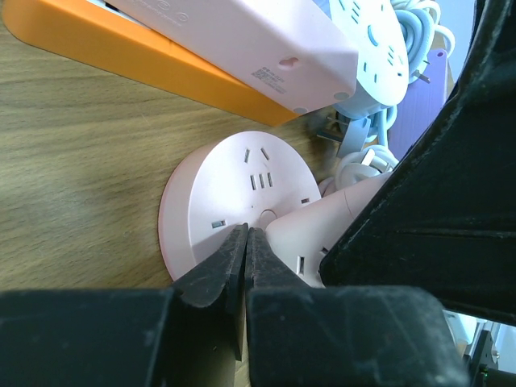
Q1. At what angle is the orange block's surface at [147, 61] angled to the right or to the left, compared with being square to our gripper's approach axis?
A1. Right by 1 deg.

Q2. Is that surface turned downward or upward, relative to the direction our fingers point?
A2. Down.

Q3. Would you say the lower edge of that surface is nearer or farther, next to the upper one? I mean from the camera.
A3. Farther.

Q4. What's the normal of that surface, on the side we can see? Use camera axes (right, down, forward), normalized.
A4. x=0.03, y=0.98, z=-0.18

